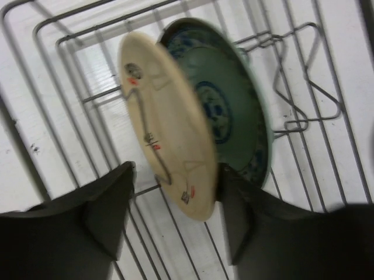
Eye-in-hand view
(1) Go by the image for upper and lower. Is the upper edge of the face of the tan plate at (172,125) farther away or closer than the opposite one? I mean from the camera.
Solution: Closer
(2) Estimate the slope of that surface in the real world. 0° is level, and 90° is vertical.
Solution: 68°
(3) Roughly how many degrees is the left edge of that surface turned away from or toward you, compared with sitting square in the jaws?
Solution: 56° away from me
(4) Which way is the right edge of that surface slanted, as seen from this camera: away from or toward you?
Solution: Toward me
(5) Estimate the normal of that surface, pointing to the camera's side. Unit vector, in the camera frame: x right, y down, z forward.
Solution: [-0.82, 0.36, -0.44]
